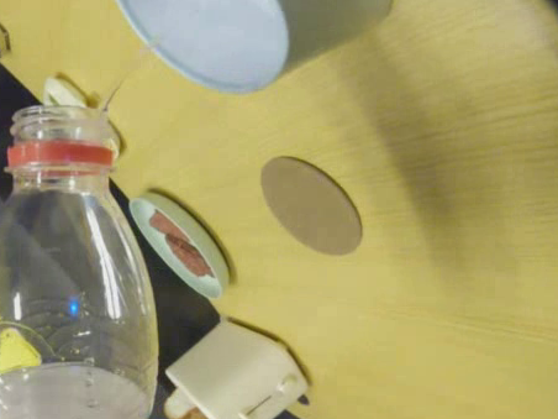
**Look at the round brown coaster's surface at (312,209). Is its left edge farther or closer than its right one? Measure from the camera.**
Farther

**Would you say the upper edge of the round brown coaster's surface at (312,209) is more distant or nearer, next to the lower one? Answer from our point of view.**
Nearer

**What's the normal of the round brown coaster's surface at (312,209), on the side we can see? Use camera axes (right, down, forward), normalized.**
x=-0.64, y=0.55, z=-0.54

